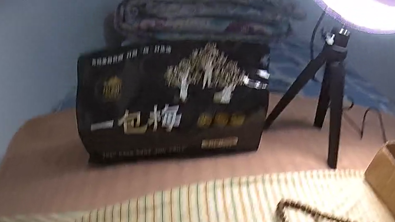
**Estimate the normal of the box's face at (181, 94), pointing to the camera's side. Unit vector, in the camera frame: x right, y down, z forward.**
x=0.08, y=0.01, z=-1.00

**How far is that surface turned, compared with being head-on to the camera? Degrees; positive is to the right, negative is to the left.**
1

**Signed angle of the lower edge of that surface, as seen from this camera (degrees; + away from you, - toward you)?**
-4

